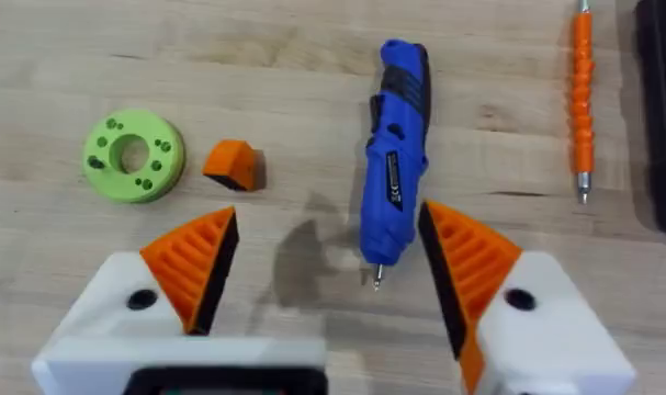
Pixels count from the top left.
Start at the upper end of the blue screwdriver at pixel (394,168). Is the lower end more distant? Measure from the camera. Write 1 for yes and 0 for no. 0
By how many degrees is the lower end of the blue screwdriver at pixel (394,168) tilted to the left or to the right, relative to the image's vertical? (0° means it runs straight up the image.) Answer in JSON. {"direction": "left", "degrees": 8}
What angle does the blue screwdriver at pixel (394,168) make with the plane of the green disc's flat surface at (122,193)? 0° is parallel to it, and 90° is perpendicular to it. 3 degrees
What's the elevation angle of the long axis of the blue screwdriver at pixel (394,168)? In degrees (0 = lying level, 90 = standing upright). 3 degrees
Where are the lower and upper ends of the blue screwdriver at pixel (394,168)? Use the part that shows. (376,290) and (412,40)
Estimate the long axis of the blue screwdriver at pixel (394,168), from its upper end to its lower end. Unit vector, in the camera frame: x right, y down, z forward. x=-0.17, y=0.97, z=-0.17
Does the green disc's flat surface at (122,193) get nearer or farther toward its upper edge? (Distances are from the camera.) farther
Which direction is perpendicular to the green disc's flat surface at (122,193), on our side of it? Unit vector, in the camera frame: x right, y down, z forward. x=0.00, y=-0.13, z=-0.99
